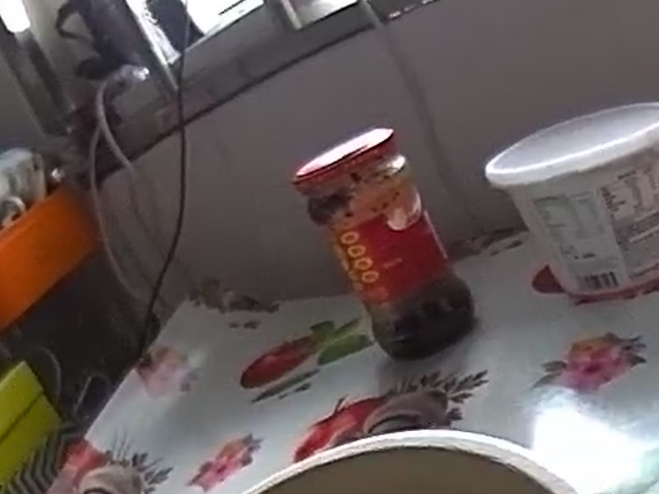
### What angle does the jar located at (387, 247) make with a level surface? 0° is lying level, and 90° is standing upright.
89 degrees.

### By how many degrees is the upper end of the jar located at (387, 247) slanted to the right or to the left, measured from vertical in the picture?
26 degrees left.

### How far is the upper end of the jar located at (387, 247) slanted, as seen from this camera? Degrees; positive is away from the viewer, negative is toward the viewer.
-14

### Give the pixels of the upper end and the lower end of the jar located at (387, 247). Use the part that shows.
(336, 145) and (438, 350)

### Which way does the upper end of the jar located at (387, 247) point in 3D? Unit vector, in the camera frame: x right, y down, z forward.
(-0.46, -0.86, -0.21)

